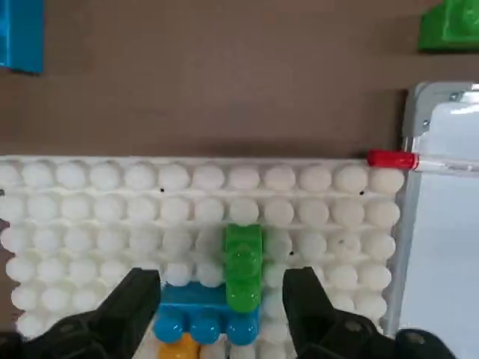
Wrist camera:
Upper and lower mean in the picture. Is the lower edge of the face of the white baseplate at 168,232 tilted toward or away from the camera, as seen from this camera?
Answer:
away
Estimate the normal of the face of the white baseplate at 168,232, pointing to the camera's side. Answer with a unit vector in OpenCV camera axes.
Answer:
(-0.05, 0.21, -0.98)
